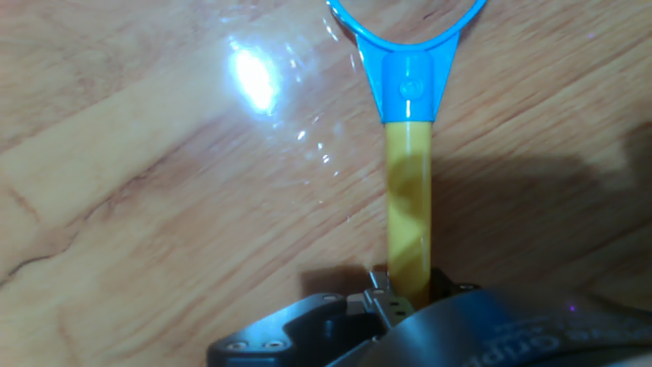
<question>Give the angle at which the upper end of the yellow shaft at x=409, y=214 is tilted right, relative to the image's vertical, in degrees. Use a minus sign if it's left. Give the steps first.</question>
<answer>Ends: upper x=409, y=122; lower x=409, y=309
Result: 0</answer>
